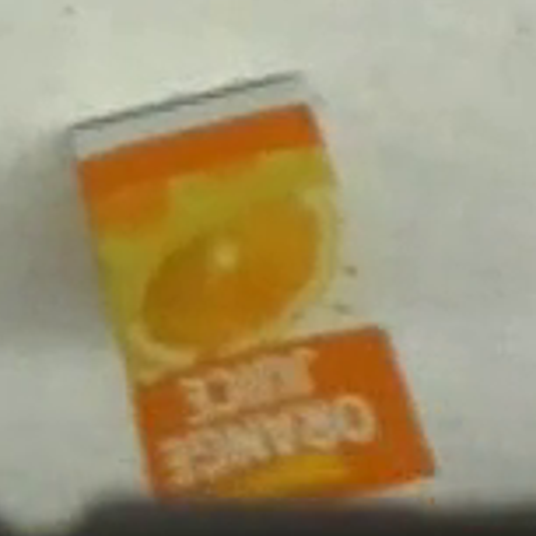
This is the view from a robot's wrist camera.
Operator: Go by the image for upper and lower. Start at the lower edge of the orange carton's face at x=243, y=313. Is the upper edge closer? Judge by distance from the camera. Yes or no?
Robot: no
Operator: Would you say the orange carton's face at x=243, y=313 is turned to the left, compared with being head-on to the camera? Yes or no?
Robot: yes
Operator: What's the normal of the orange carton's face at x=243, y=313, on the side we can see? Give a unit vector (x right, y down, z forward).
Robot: (-0.14, -0.57, -0.81)
